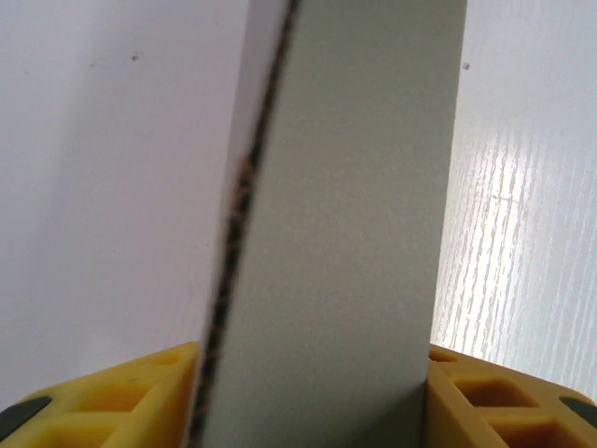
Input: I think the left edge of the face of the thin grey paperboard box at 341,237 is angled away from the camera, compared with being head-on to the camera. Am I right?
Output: no
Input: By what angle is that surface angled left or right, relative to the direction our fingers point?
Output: right by 11°
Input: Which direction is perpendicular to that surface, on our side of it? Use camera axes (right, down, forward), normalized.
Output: (0.17, -0.02, -0.99)
